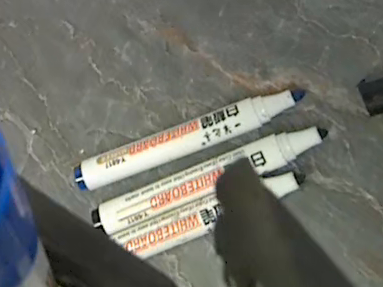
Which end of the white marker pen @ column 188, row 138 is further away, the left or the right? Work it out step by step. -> Ends: right column 305, row 93; left column 75, row 181
Axis, left to right (right, down, forward): x=0.92, y=-0.35, z=-0.18
Result: Left.
